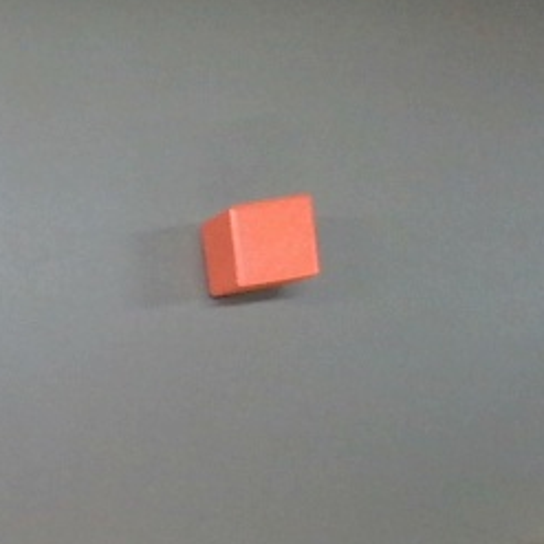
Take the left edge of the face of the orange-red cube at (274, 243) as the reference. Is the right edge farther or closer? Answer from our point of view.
Farther
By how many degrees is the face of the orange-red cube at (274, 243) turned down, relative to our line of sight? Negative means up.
-7
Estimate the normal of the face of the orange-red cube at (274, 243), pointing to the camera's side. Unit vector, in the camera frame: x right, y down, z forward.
(0.36, -0.09, -0.93)
